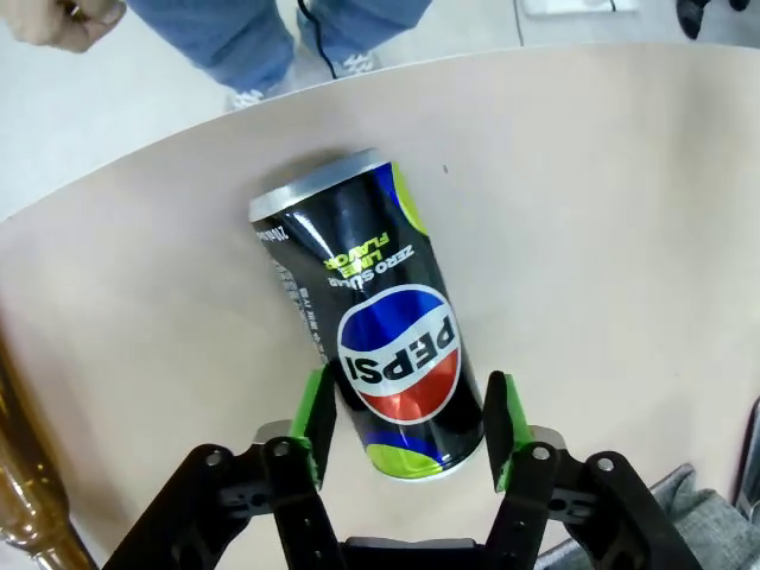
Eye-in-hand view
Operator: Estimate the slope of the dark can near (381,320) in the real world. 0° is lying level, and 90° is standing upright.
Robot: 8°
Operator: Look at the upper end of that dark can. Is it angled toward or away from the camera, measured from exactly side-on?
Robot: toward
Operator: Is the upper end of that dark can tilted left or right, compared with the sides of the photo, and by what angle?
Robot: 24° left
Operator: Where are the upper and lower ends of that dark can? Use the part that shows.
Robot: (315,170) and (448,471)
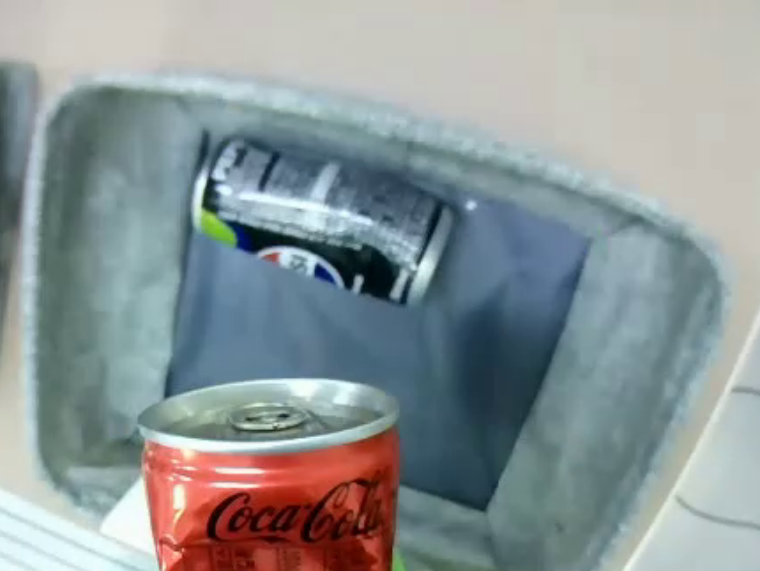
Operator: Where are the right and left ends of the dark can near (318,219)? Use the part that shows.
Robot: (438,264) and (195,180)
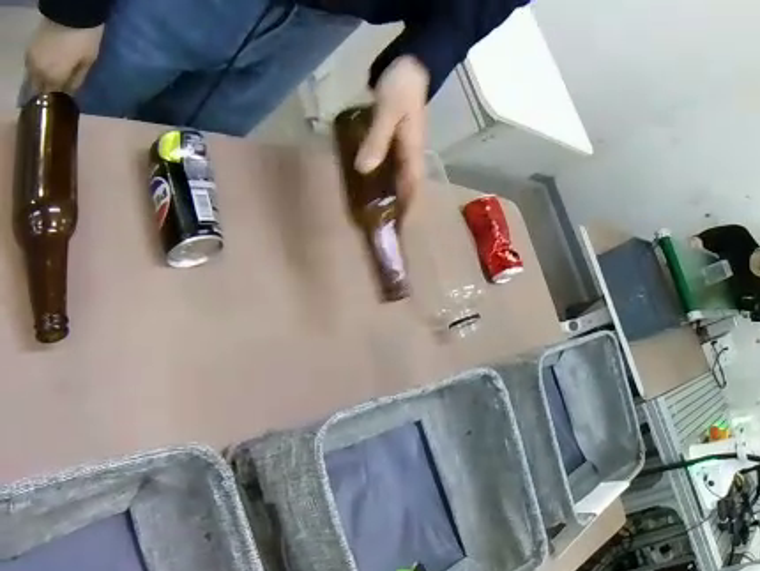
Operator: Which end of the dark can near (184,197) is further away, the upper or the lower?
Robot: upper
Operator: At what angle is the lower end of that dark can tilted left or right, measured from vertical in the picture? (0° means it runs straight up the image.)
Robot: 10° right
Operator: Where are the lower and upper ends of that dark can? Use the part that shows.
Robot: (197,264) and (173,129)
